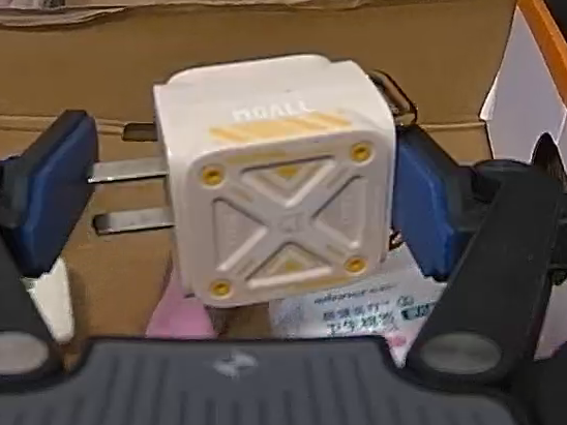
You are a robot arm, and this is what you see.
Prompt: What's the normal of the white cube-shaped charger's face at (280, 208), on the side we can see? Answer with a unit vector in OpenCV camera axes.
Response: [0.16, 0.51, -0.84]

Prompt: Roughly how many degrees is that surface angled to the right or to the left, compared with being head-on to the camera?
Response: right by 11°

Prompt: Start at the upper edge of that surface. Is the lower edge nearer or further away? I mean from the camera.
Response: further away

